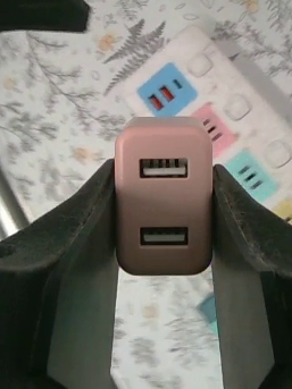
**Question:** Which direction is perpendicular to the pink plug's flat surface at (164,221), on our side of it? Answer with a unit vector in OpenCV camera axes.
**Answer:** [-0.05, 0.24, -0.97]

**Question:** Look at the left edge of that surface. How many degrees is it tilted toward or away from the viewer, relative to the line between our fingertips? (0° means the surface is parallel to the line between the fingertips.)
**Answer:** 0°

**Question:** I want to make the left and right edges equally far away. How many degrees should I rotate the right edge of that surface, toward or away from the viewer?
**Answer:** turn it away from the viewer by 1°

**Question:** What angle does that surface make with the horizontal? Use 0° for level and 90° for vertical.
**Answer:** 22°

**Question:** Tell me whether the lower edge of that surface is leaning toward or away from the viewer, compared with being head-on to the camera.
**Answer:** away

